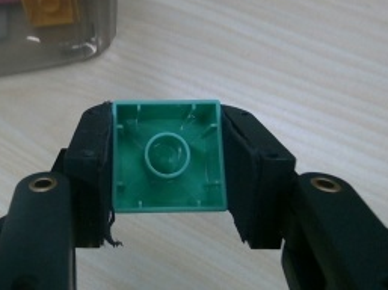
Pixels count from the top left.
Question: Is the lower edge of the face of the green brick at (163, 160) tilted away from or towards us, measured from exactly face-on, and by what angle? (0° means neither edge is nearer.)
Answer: towards by 9 degrees

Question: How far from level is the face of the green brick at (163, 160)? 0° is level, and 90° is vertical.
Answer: 7 degrees

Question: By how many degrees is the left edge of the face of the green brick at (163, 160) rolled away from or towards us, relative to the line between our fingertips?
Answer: away by 3 degrees

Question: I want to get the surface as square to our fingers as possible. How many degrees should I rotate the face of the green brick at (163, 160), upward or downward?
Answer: turn it down by 36 degrees

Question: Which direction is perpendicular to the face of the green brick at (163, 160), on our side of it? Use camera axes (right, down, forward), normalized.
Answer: x=0.12, y=-0.21, z=-0.97

